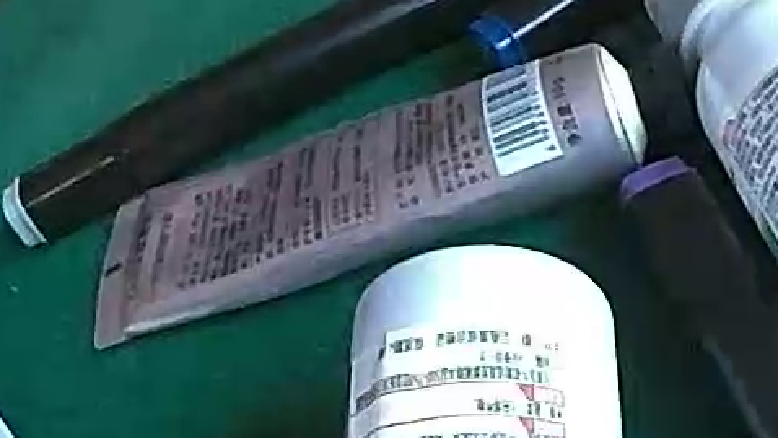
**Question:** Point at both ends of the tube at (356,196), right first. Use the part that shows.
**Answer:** (638,104) and (76,292)

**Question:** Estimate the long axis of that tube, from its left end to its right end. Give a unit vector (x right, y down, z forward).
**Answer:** x=0.88, y=-0.28, z=-0.38

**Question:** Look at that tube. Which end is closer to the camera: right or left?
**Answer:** Right.

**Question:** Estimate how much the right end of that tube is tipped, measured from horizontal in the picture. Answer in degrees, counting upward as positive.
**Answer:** 19

